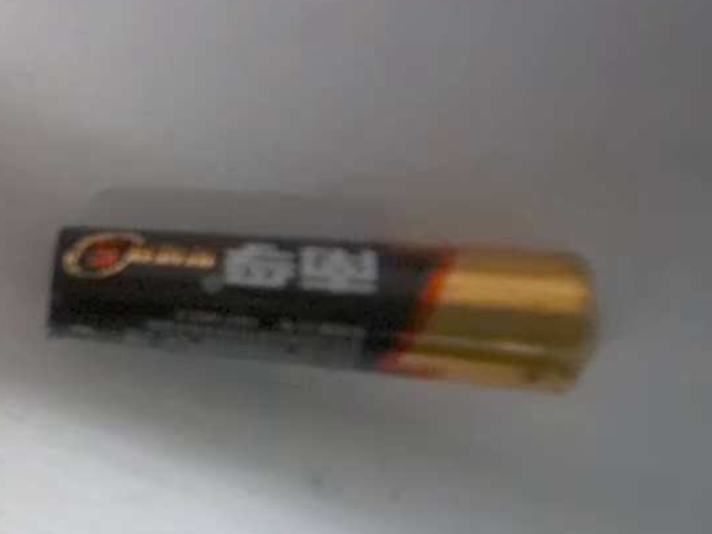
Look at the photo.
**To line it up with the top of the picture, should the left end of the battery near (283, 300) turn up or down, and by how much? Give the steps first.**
Ends: left (51, 274); right (594, 337)
Result: turn it 7° down

